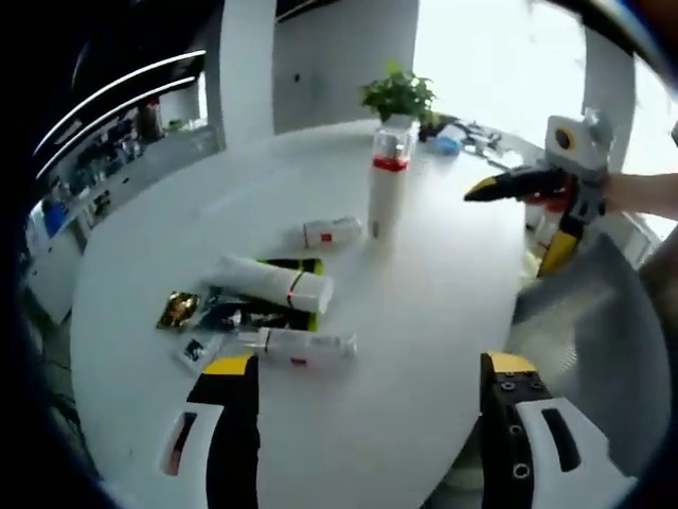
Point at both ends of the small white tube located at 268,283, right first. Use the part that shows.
331,299 and 206,265
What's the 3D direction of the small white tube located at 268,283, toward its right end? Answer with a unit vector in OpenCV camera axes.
x=0.93, y=0.15, z=-0.33
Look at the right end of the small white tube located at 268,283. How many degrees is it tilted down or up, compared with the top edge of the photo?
15° down
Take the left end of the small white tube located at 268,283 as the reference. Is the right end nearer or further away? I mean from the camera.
nearer
